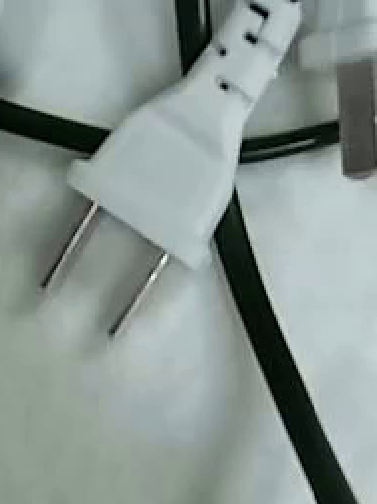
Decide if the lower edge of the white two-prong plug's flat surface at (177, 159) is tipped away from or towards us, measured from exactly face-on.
Towards.
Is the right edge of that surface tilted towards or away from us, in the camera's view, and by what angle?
3 deg towards.
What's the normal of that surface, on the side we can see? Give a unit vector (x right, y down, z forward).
(-0.05, -0.24, -0.97)
